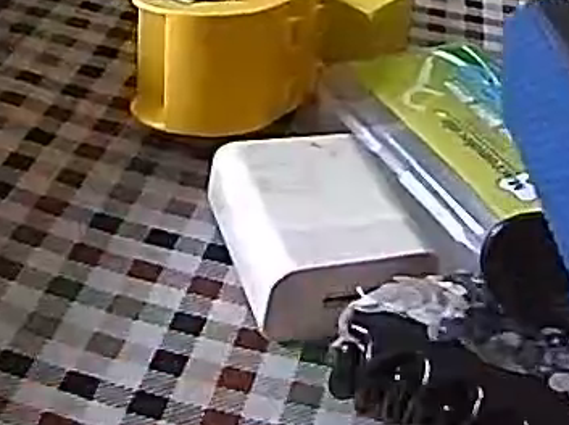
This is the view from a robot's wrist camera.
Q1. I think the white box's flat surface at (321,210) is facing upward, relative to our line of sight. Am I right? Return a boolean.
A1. true

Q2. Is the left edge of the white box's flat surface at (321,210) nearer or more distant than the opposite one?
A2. nearer

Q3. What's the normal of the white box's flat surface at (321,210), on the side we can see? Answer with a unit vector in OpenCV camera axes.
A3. (0.14, -0.78, -0.62)

